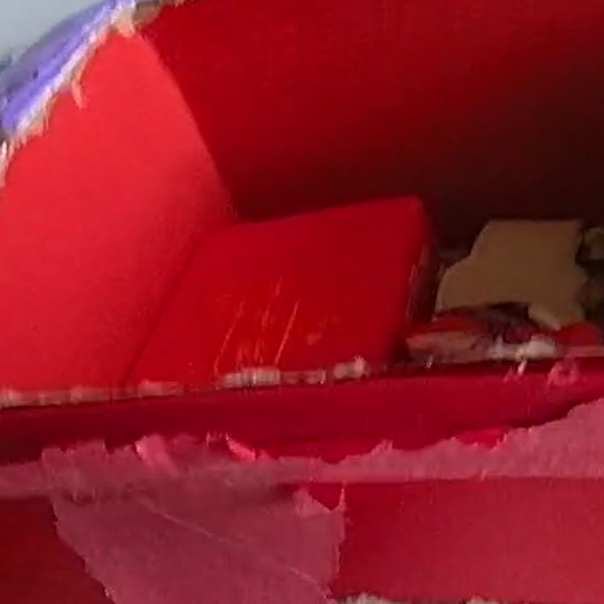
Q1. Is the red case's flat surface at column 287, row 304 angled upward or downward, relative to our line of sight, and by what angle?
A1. 51° up

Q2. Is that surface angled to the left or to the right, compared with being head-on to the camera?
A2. left

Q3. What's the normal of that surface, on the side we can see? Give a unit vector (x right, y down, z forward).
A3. [-0.32, -0.74, -0.59]

